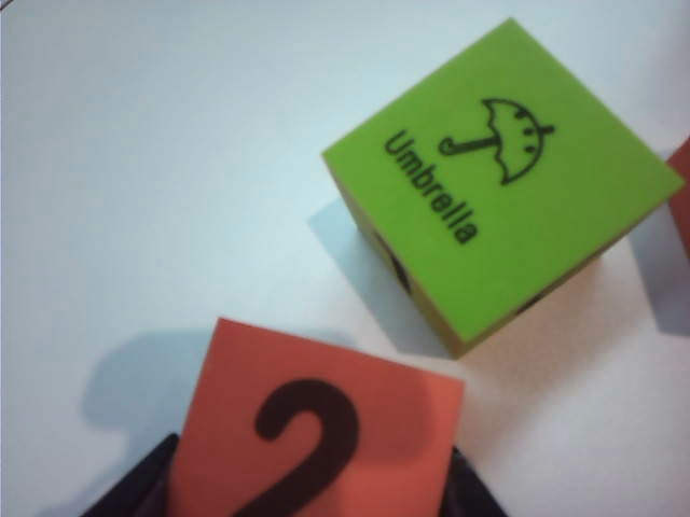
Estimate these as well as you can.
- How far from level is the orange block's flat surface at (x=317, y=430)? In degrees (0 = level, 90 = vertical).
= 3°.
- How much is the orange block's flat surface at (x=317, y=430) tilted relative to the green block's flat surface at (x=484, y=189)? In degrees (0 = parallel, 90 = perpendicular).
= 3°.
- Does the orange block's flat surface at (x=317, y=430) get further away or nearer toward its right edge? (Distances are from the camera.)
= Nearer.
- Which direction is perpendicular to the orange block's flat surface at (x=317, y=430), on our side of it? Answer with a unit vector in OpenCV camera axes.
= [-0.13, -0.25, -0.96]
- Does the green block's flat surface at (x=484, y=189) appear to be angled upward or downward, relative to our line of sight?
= Upward.
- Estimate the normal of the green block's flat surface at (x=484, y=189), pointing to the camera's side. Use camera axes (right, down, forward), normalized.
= [-0.18, -0.25, -0.95]
